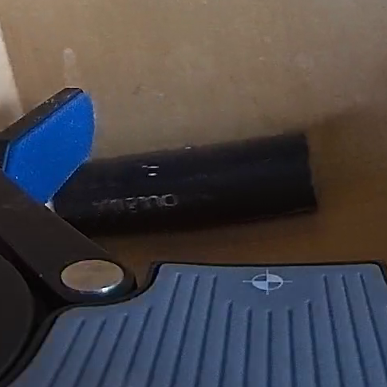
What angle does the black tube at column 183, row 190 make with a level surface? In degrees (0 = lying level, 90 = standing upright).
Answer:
2°.
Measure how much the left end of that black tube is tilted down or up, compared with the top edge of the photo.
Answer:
9° down.
